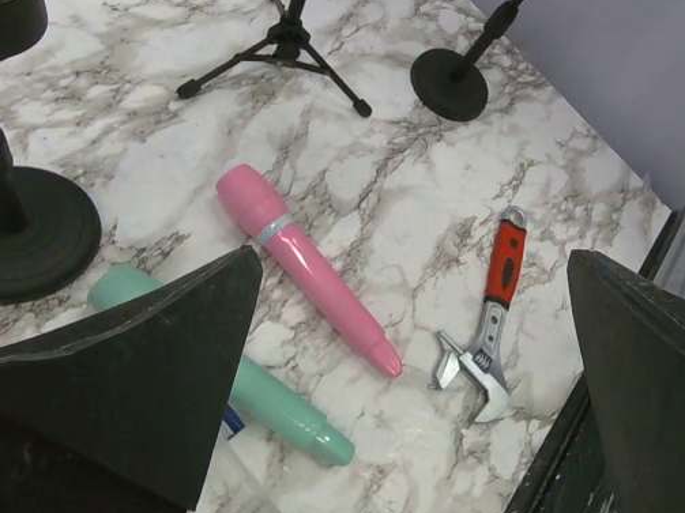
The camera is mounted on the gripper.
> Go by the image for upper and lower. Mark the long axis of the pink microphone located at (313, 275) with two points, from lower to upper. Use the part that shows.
(398, 374) and (226, 173)
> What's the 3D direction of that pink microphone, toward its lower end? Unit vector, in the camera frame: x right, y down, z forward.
[0.65, 0.76, -0.01]
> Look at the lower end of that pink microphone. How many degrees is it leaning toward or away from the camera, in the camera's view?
1° toward the camera.
